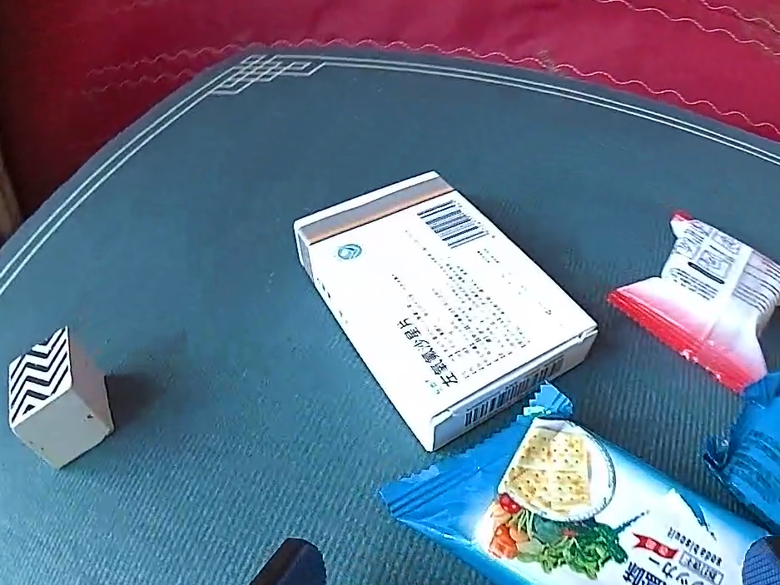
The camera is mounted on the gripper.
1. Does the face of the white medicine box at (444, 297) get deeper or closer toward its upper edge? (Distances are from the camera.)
deeper
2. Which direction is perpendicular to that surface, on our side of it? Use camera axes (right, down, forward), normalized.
[-0.08, -0.69, -0.72]
